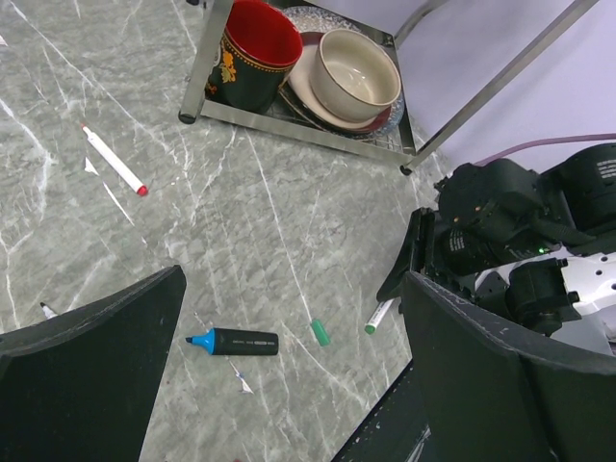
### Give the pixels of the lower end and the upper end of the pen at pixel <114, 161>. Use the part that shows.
<145, 195> and <80, 124>

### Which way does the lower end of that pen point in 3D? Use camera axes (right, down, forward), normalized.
[0.70, 0.71, -0.09]

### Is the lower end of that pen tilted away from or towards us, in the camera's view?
towards

